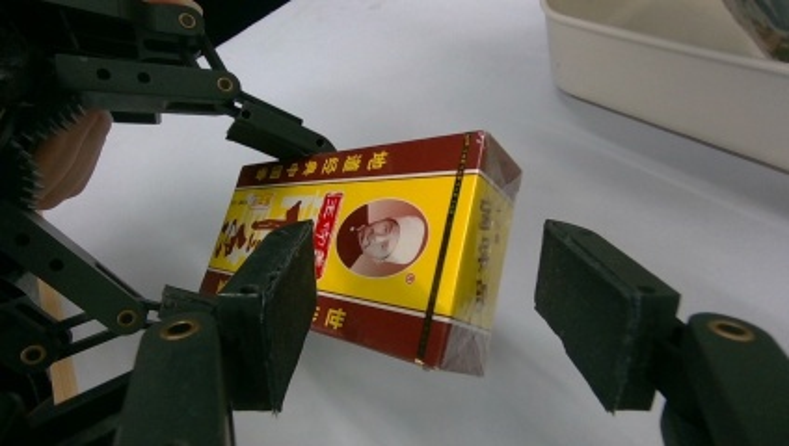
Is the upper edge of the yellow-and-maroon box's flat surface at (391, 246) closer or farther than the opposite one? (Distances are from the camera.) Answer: Farther
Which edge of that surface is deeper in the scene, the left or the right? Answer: Left
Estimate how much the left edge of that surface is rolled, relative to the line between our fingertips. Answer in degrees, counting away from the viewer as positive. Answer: 40
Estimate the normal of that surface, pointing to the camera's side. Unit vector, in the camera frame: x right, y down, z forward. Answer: x=-0.63, y=-0.33, z=-0.70
